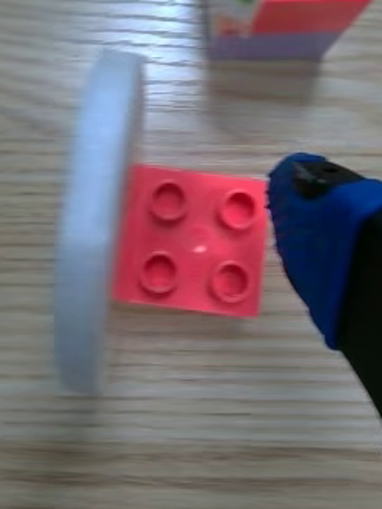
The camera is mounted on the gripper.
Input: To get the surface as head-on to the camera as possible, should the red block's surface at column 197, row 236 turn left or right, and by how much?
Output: turn it 7 degrees left
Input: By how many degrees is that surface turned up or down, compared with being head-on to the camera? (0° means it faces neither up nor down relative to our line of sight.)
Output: 1 degree up
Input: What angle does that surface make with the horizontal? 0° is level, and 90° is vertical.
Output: 2 degrees
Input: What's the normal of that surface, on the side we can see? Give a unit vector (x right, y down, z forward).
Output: x=0.12, y=0.01, z=-0.99
